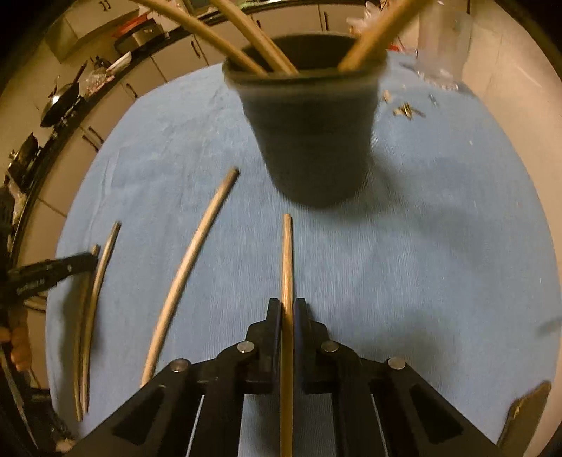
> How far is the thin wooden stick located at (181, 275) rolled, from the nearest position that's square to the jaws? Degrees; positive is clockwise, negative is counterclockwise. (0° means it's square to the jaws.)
24
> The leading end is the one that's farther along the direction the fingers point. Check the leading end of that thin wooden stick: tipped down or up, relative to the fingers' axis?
Up.
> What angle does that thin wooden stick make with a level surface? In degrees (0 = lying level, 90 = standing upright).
0°.
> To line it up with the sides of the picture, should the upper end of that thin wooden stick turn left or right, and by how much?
Turn it left by 23°.
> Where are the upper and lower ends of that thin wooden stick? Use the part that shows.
(236, 168) and (144, 388)
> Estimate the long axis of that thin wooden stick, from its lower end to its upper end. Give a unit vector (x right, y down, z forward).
x=0.36, y=-0.87, z=0.34
